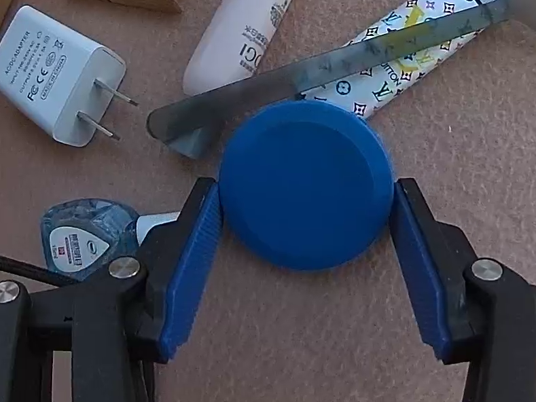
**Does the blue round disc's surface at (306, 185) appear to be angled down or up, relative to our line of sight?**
Down

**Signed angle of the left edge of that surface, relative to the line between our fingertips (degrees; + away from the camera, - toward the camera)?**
4

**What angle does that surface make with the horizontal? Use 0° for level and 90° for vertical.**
14°

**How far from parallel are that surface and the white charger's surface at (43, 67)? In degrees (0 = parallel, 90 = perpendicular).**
14°

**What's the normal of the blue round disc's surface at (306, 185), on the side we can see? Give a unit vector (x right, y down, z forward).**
(-0.16, 0.23, -0.96)

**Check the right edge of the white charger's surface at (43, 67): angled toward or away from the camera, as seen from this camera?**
Toward the camera

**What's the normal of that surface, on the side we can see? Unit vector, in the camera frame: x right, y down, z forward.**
(-0.16, -0.01, -0.99)

